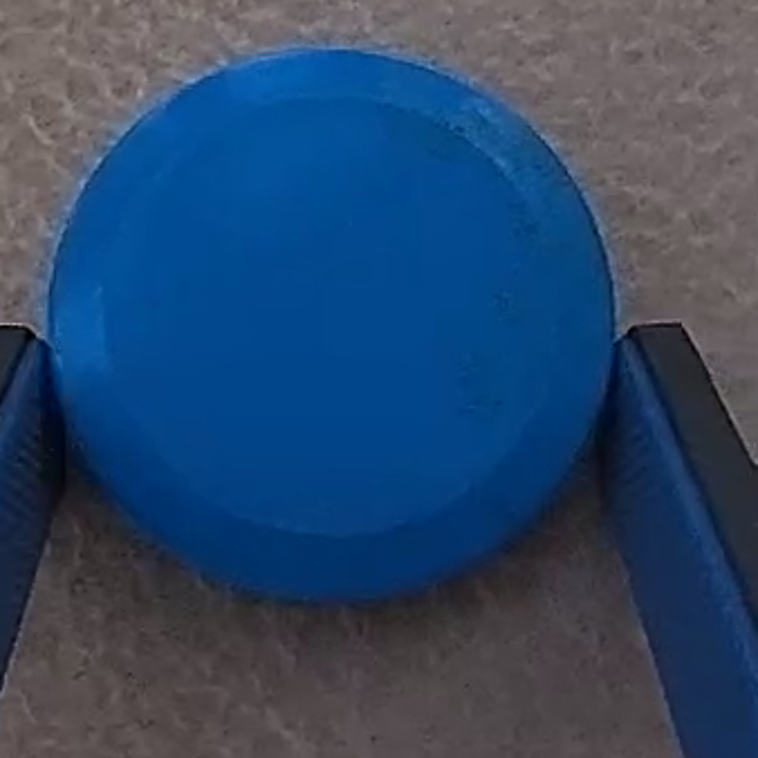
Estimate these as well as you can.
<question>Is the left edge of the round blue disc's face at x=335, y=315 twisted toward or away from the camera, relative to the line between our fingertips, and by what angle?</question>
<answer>Away from the camera by 1 degree</answer>
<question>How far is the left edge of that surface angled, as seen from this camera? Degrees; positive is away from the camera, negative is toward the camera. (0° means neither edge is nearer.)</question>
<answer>0</answer>
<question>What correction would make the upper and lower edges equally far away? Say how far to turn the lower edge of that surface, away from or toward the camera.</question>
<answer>Turn it away from the camera by 4 degrees</answer>
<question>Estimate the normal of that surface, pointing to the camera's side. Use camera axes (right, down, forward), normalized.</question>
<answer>x=0.03, y=-0.02, z=-1.00</answer>
